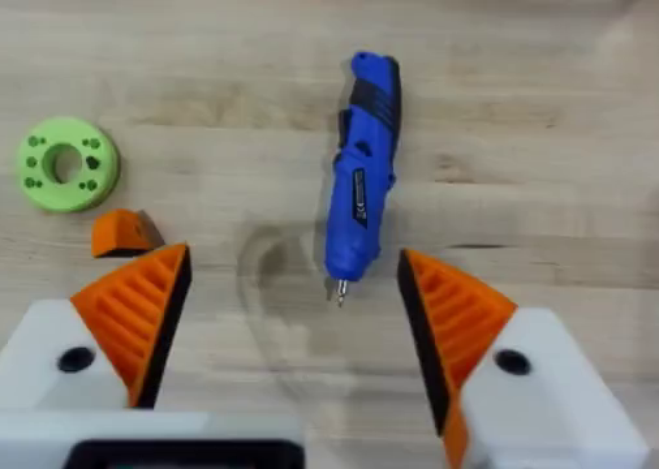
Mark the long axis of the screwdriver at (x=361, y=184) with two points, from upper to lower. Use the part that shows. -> (x=385, y=53) and (x=338, y=306)
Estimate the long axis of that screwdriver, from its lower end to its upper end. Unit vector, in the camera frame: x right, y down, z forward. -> x=0.19, y=-0.98, z=0.10
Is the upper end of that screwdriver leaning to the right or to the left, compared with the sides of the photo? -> right
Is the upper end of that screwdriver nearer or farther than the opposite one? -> farther
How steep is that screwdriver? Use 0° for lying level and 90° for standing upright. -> 3 degrees
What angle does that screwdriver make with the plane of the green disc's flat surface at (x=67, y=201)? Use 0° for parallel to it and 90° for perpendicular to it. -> 2 degrees
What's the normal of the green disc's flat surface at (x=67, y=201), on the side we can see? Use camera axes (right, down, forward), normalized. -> x=0.06, y=-0.06, z=-1.00
